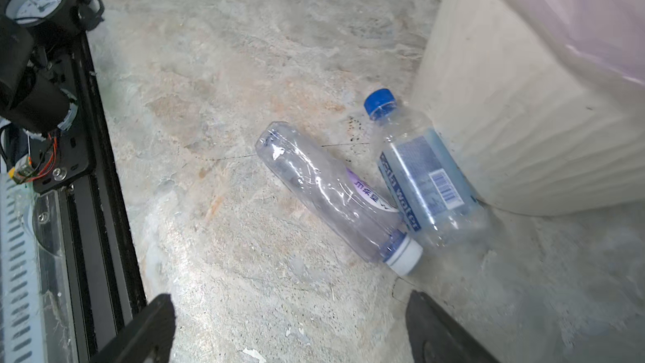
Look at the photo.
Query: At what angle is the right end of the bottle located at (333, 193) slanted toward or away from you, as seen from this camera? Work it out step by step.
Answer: Ends: right (413, 267); left (265, 129)
Axis, left to right (right, down, forward): x=0.73, y=0.64, z=-0.22
Result: 11 degrees toward
